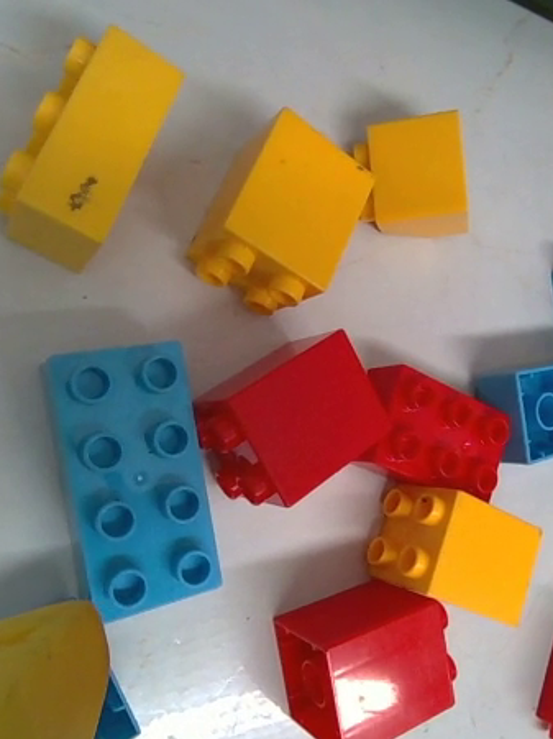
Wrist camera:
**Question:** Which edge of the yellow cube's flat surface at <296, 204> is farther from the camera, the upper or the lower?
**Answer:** Upper

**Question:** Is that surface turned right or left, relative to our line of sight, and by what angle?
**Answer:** 28° right

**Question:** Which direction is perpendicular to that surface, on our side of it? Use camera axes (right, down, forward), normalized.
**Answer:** x=0.42, y=-0.08, z=-0.90

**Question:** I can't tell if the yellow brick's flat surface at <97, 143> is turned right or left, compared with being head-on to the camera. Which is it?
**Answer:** Right

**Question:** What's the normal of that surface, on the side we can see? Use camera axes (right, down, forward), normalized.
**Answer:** x=0.43, y=-0.07, z=-0.90

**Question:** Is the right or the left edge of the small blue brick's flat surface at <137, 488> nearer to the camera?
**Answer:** Left

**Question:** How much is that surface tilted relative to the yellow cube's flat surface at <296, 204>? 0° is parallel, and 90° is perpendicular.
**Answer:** 0°

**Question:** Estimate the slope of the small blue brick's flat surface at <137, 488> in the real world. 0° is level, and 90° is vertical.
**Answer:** 1°

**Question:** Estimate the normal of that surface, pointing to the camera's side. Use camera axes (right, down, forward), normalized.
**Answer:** x=0.42, y=-0.07, z=-0.90

